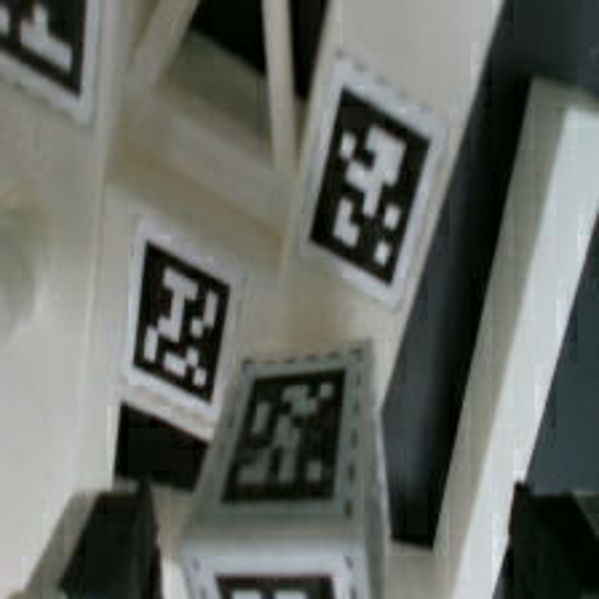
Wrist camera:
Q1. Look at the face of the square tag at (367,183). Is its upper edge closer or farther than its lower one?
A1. Closer.

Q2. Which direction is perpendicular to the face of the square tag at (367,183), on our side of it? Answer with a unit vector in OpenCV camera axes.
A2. [-0.08, 0.44, -0.89]

